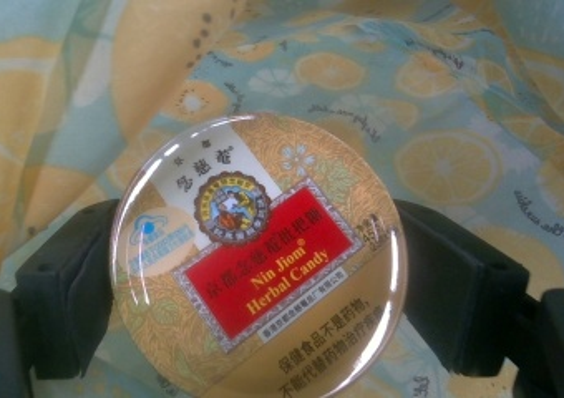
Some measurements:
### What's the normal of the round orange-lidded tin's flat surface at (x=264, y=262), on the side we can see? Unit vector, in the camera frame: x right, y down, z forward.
x=0.23, y=-0.27, z=-0.94

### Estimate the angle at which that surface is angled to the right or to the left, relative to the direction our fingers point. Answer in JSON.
{"direction": "right", "degrees": 4}

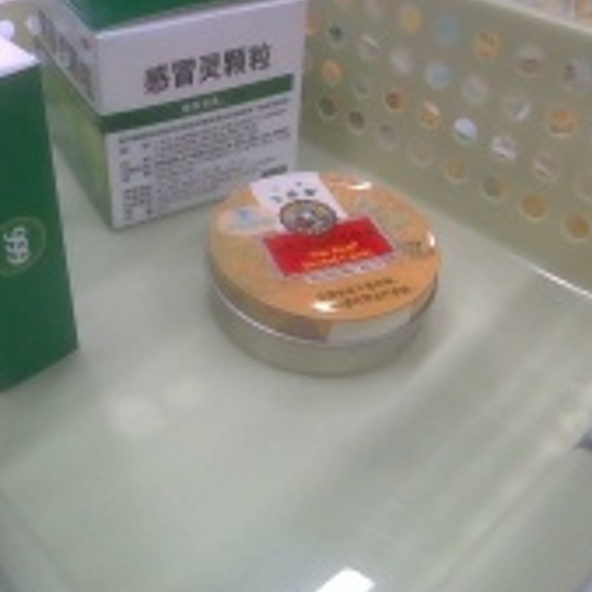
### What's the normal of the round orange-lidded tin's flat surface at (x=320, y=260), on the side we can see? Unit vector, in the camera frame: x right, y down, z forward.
x=0.08, y=-0.70, z=-0.71

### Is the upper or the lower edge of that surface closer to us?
the lower edge

